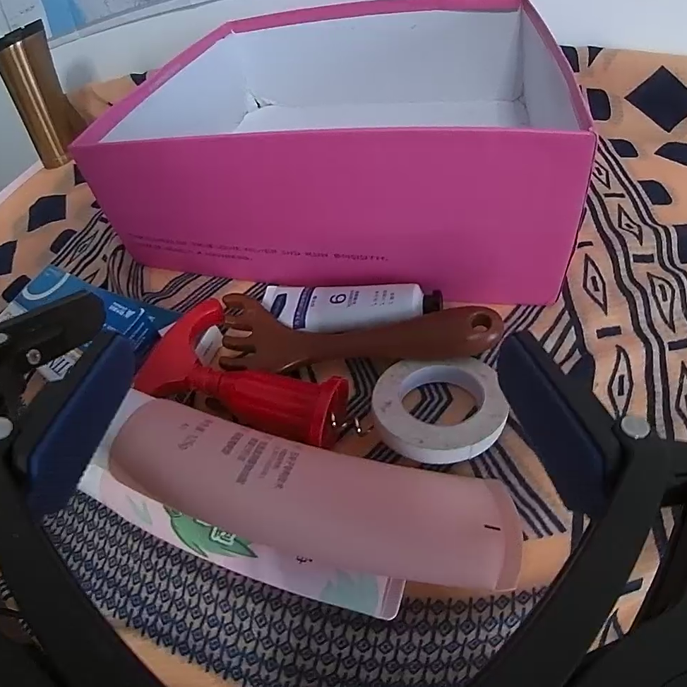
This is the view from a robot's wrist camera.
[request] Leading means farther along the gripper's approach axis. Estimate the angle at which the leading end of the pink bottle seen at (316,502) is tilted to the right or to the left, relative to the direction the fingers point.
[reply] 71° left
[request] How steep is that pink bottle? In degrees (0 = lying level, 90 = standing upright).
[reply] 9°
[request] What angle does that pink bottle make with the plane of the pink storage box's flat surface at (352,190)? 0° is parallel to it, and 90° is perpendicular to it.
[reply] 1°
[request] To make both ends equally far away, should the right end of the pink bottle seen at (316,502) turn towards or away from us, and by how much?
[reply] turn it 8° away from us
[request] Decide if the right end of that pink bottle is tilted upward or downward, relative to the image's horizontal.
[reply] down
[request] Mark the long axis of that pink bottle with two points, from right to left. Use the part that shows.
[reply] (528,540) and (117,421)
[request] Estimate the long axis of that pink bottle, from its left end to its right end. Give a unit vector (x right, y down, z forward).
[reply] x=0.96, y=0.23, z=-0.15
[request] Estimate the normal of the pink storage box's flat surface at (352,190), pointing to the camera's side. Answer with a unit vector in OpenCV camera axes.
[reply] x=-0.26, y=0.83, z=-0.50
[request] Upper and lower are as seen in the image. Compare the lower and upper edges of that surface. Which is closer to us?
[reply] upper
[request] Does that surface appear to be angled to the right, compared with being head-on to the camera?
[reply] nope
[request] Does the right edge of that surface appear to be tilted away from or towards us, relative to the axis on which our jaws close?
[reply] towards
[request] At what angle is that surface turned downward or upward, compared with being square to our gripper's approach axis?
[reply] 28° down
